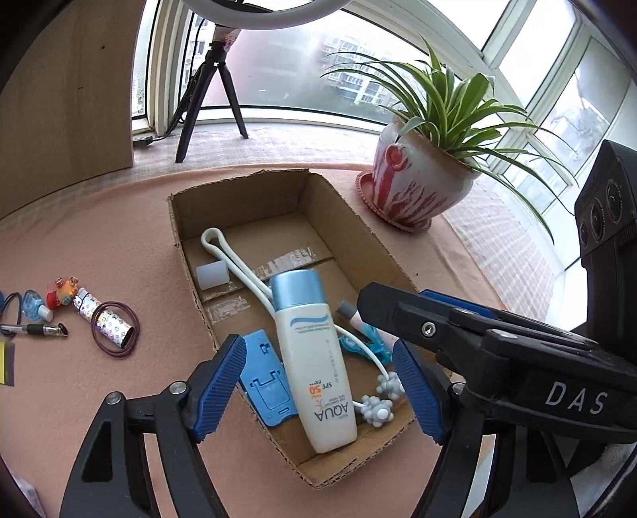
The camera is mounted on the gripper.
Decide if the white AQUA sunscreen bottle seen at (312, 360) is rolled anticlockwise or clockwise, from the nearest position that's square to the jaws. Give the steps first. Ends: upper (291, 270); lower (336, 449)
Axis, lower to upper (right, down, forward): [-0.23, -0.93, 0.28]
Fingers: [-0.01, -0.21, 0.98]
Result: Anticlockwise
